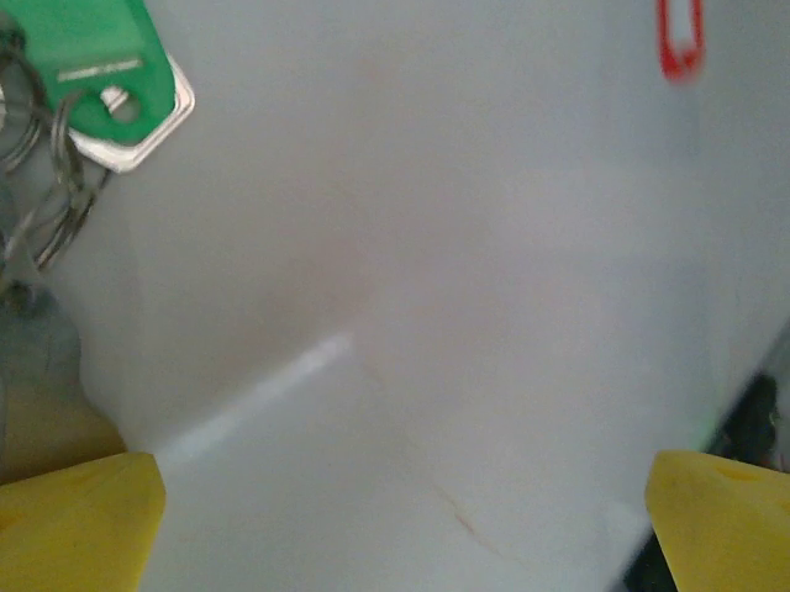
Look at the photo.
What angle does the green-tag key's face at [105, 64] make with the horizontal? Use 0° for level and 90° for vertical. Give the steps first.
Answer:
Normal (right, down, forward): (0.58, 0.32, -0.75)
Up: (0.61, 0.15, -0.78)
Result: 10°
